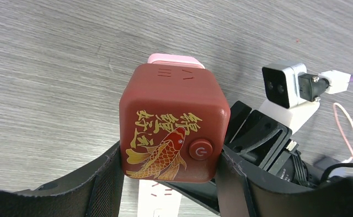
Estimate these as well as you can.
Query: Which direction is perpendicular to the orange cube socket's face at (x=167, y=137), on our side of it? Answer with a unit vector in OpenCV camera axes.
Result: (0.01, 0.37, -0.93)
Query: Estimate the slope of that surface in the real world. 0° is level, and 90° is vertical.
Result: 20°.
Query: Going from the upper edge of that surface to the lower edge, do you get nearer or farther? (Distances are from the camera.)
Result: Farther.
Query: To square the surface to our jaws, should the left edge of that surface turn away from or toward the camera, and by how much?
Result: 0°.
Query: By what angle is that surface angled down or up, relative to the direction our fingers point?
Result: Up by 26°.
